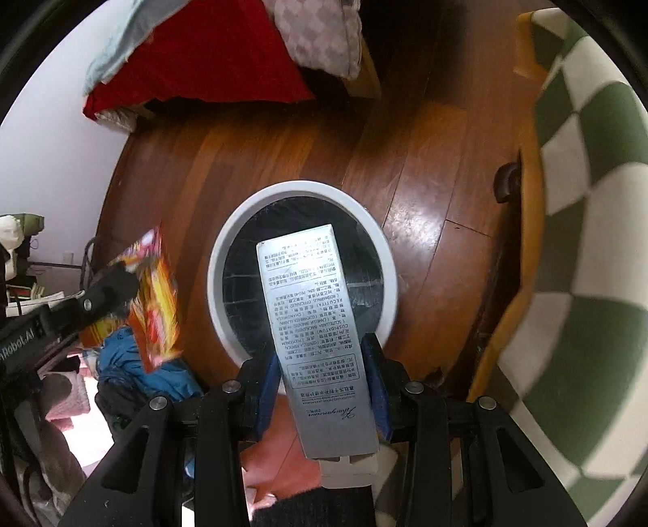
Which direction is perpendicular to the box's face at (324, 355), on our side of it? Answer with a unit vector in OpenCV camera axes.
[-0.17, -0.18, -0.97]
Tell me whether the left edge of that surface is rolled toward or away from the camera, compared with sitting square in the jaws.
Away from the camera.
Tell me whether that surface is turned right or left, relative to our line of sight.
Left.
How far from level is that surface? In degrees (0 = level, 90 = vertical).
12 degrees.
